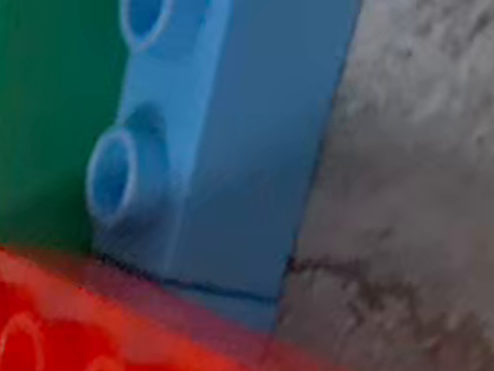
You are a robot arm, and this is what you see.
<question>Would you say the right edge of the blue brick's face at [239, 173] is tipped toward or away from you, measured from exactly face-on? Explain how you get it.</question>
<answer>Normal (right, down, forward): [0.62, 0.18, -0.77]
Result: Away from me</answer>
